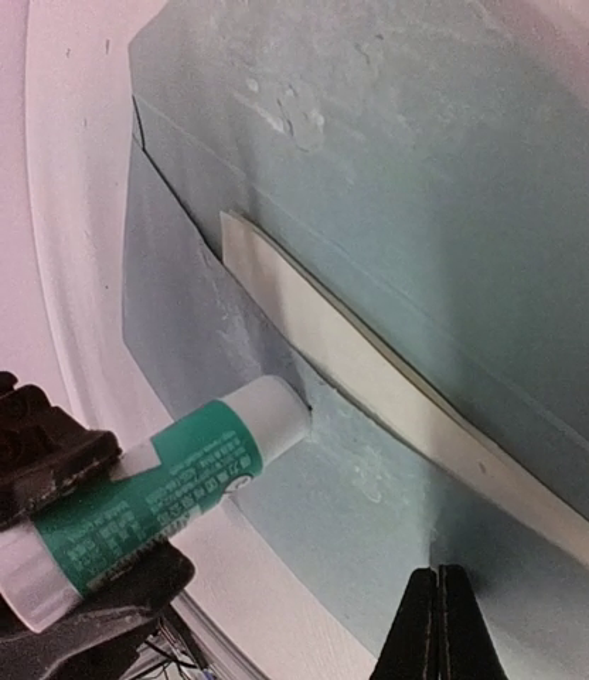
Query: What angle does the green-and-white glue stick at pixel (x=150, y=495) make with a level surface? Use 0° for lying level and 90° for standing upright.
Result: 79°
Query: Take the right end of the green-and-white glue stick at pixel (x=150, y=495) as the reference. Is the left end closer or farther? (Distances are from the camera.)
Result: closer
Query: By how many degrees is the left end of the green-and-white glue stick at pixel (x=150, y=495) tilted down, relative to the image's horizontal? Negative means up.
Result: 36
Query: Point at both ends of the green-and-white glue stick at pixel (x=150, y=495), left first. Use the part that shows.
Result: (x=6, y=602) and (x=295, y=391)
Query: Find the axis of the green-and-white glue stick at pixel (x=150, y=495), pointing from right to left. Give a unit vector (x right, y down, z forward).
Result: (-0.67, 0.38, -0.63)
